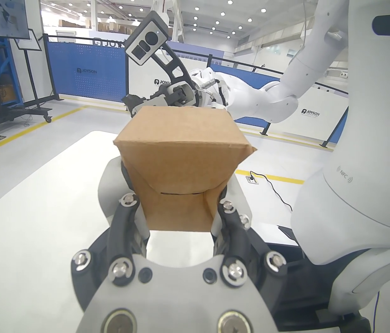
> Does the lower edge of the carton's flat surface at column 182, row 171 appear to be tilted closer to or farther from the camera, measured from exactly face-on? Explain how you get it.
Normal (right, down, forward): [0.07, 0.64, -0.77]
Result: farther
